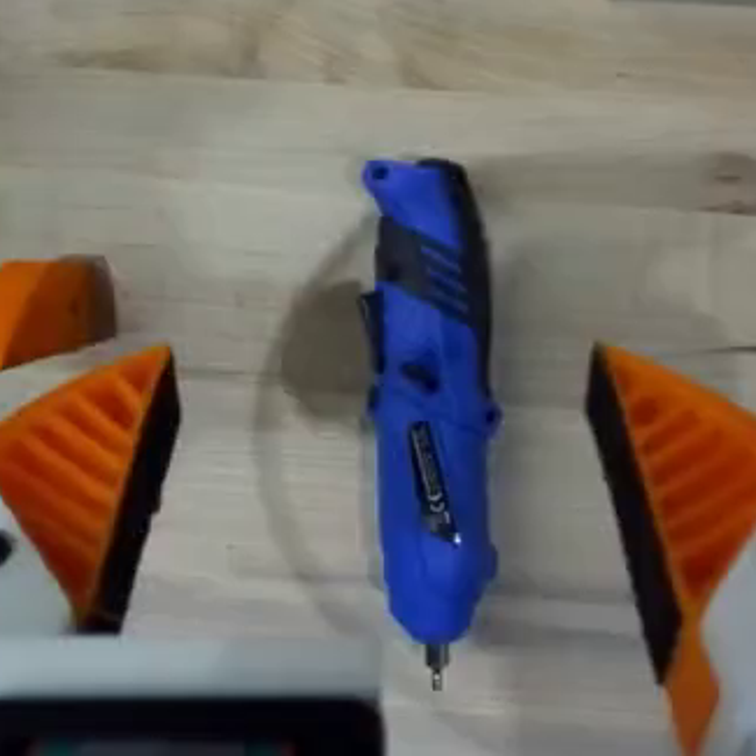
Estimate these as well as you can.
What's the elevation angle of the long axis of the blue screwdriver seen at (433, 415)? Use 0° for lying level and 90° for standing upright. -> 3 deg
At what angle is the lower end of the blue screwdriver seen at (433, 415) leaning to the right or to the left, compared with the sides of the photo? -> 1 deg to the right
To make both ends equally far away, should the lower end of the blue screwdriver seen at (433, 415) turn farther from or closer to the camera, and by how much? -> turn it 8 deg closer to the camera
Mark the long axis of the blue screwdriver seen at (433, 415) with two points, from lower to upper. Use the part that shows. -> (436, 689) and (430, 159)
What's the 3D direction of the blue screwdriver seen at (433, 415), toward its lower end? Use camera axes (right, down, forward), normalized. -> x=0.01, y=1.00, z=0.08
